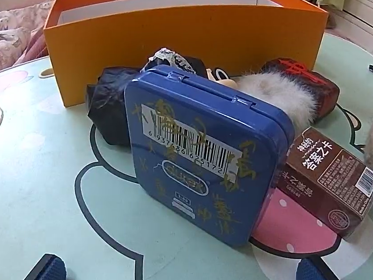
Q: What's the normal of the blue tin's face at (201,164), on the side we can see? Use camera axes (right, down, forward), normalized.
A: (-0.57, 0.51, -0.64)
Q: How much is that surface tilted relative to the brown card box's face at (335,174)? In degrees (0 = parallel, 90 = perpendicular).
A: 83 degrees.
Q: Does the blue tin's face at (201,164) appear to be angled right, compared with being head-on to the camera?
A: Nope.
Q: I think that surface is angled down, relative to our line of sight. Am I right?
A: Yep.
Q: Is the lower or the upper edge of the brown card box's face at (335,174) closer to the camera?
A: Lower.
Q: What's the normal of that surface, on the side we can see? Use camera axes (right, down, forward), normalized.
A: (-0.03, -0.69, -0.72)
